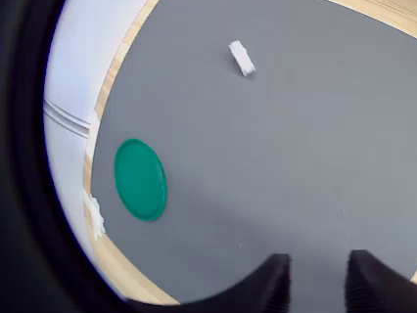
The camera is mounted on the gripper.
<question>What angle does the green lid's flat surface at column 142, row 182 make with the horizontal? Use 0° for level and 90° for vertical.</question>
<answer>1°</answer>
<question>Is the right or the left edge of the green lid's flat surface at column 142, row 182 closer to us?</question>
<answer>The right edge</answer>
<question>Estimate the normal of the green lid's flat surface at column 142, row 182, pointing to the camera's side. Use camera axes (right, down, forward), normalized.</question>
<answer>(-0.35, -0.08, -0.93)</answer>
